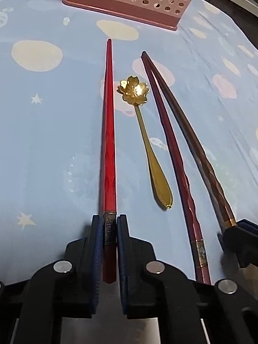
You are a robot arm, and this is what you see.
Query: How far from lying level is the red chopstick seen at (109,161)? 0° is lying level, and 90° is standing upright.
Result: 3 deg
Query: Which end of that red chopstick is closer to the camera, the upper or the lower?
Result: The lower end
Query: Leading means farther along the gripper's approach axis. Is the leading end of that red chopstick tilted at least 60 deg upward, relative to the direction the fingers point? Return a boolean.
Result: False
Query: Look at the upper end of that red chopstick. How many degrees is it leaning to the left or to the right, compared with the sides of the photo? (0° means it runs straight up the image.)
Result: 0 deg
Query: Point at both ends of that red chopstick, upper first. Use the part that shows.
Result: (108,39) and (109,283)
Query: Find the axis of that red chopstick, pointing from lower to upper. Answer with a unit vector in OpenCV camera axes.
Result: (-0.05, -0.86, 0.51)
